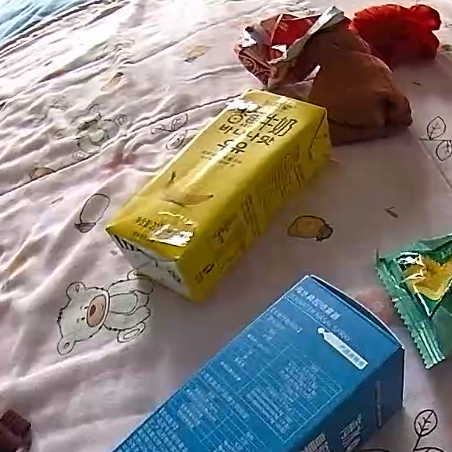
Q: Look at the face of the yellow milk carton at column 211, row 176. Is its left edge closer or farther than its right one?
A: Farther.
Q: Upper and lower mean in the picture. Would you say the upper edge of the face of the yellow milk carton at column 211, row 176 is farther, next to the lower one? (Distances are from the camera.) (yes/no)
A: Yes.
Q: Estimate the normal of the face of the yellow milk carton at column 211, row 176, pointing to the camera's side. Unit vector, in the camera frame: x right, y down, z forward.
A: x=-0.22, y=-0.64, z=-0.74
